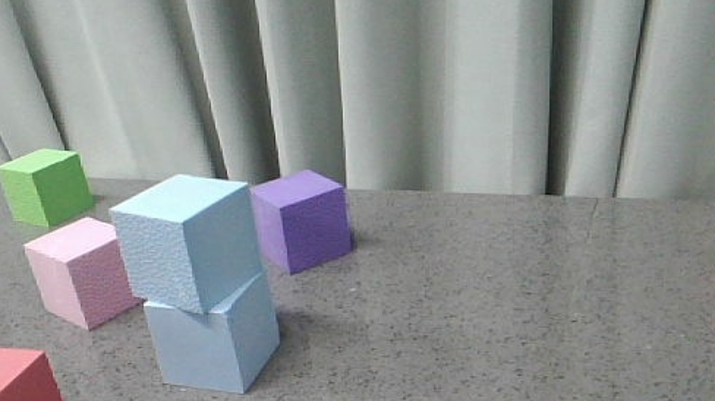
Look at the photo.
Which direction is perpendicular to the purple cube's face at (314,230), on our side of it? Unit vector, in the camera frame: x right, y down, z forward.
x=0.55, y=0.25, z=-0.79
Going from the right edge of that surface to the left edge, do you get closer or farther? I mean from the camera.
Closer
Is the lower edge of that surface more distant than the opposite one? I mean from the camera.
Yes
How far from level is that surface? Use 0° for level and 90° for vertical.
89°
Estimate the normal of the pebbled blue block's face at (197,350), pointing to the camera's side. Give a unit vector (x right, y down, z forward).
x=-0.31, y=0.39, z=-0.87
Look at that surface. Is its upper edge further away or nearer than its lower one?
Nearer
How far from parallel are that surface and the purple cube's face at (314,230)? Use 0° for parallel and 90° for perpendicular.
52°
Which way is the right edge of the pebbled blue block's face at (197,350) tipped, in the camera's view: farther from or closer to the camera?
Closer
